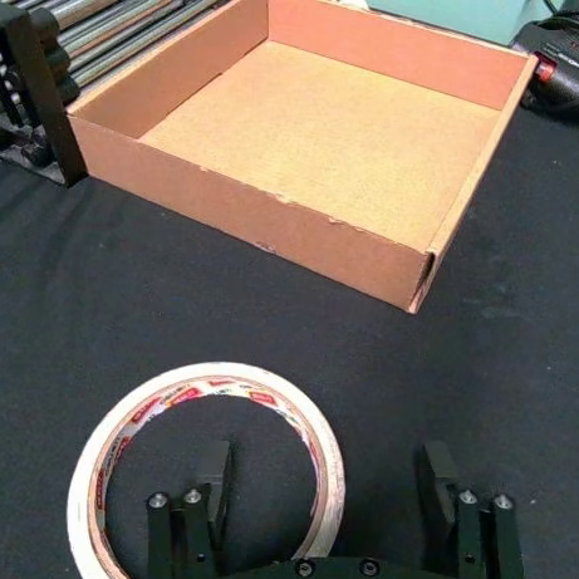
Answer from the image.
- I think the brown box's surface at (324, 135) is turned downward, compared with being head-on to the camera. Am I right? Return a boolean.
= false
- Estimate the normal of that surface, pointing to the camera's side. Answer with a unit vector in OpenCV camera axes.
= x=0.01, y=-0.63, z=-0.78
